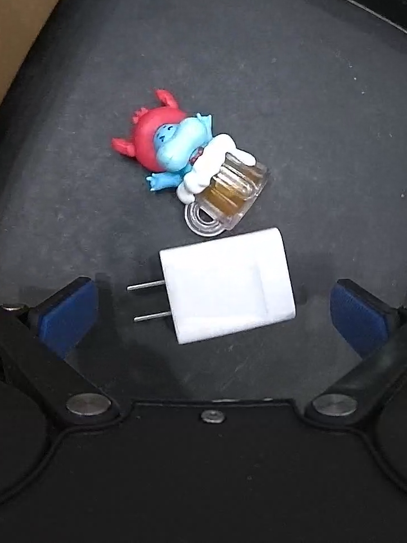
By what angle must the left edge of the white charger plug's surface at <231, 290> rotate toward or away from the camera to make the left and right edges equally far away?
Turn it away from the camera by 7°
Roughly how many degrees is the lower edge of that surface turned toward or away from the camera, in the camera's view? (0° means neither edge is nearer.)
Away by 5°
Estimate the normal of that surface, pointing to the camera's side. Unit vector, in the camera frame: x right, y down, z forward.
[0.06, 0.05, -1.00]
